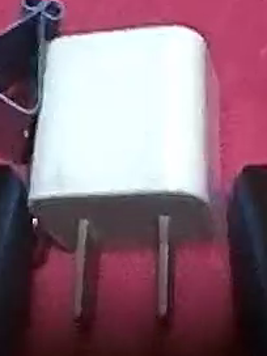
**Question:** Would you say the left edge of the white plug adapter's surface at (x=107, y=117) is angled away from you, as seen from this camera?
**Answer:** Yes.

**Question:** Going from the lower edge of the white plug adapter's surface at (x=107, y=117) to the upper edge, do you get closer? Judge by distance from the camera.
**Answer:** No.

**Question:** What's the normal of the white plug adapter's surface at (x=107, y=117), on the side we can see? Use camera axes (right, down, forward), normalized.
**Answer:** x=-0.16, y=-0.41, z=-0.90

